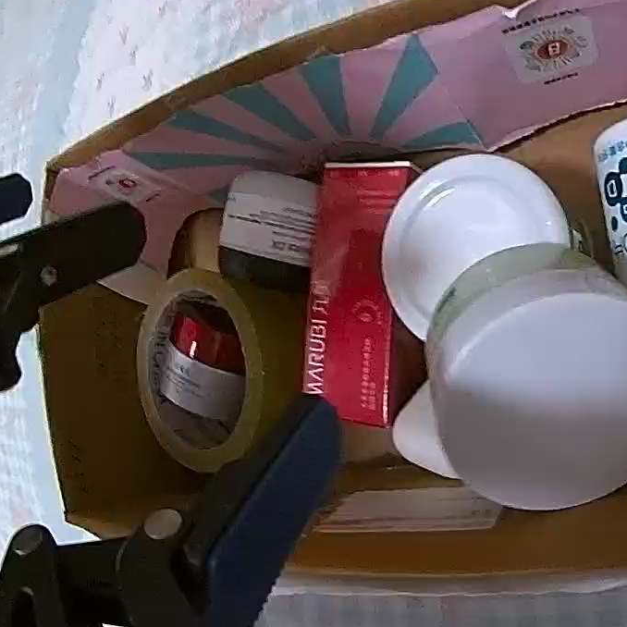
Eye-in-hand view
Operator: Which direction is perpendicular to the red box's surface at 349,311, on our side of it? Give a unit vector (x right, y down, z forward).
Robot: x=-0.55, y=-0.05, z=-0.83
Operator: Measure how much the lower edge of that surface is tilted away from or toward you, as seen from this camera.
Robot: 4° toward.
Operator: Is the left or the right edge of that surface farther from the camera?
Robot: Left.
